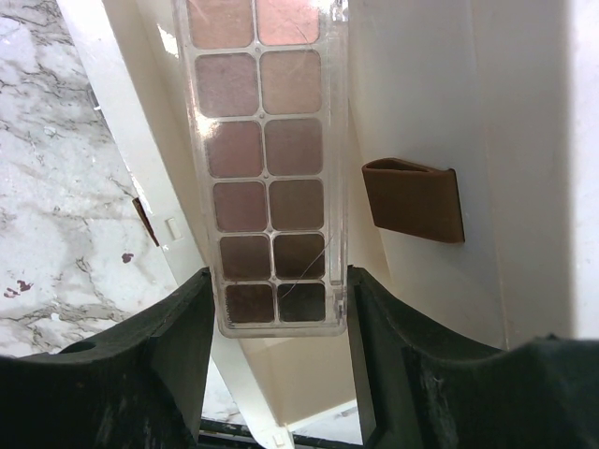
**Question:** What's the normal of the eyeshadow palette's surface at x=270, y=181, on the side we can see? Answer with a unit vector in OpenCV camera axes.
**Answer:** (-0.01, 0.31, -0.95)

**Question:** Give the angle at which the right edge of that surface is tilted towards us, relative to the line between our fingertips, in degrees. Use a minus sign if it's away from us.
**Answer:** 0

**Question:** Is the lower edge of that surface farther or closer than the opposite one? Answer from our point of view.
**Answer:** farther

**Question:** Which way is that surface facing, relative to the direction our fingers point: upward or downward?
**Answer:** up

